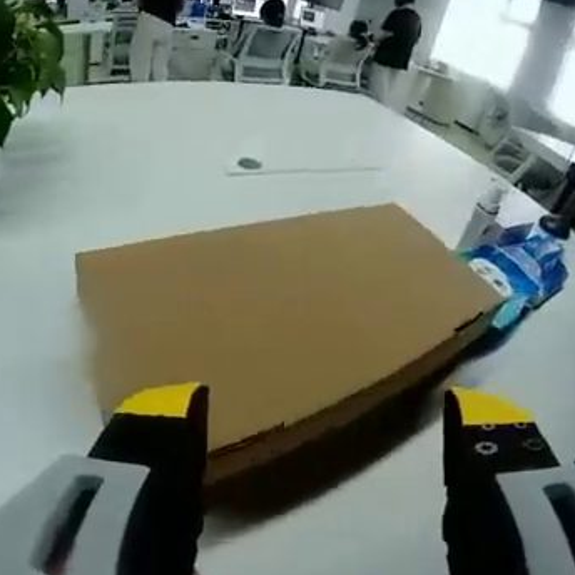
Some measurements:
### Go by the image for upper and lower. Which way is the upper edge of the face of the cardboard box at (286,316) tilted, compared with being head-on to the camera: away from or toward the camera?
Away

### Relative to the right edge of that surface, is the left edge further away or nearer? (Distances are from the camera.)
Nearer

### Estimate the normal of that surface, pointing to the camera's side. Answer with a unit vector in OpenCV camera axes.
x=0.13, y=-0.71, z=-0.69

